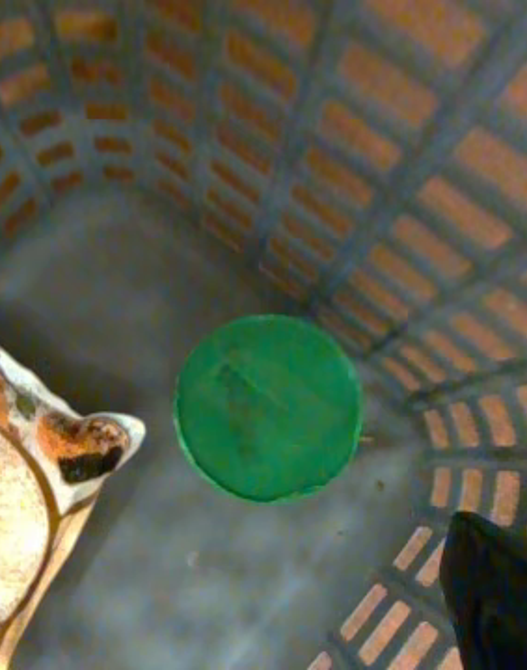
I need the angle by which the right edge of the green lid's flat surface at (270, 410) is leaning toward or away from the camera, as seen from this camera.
3 deg away
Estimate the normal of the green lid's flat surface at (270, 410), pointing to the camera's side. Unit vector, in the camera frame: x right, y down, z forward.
[0.04, -0.08, -1.00]
